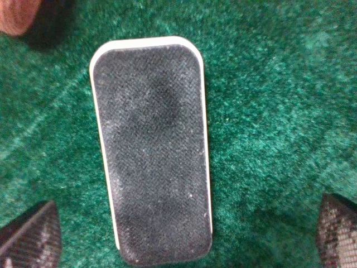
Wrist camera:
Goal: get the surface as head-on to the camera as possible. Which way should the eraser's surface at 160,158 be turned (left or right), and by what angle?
Turn it left by 3°
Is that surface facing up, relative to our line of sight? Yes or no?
No
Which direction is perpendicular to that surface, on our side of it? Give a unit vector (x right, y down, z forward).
x=0.10, y=0.28, z=-0.96
